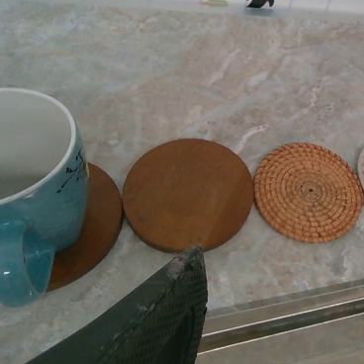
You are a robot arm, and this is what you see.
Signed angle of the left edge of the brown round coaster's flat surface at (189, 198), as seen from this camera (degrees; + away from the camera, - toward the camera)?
0
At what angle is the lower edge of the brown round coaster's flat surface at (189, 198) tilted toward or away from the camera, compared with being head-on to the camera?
29 degrees toward
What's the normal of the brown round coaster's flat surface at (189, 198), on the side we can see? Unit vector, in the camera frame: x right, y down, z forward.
(-0.02, -0.52, -0.86)
